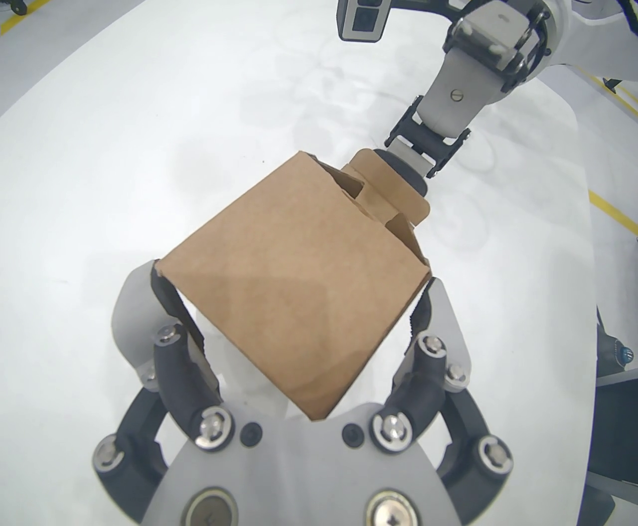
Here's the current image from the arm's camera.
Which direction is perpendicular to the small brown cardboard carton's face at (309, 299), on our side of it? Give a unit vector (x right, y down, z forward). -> [0.25, -0.17, -0.95]
